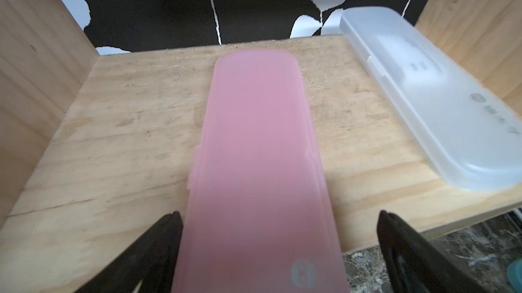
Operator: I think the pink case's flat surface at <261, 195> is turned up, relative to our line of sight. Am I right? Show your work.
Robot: Normal (right, down, forward): x=-0.03, y=-0.57, z=-0.82
Result: yes
